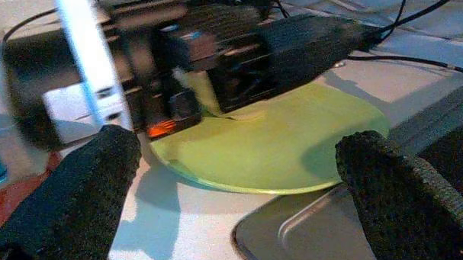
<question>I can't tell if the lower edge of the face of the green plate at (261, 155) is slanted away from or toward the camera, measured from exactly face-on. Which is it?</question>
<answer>toward</answer>
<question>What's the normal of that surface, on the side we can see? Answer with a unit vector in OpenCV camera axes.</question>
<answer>[0.05, -0.85, -0.53]</answer>
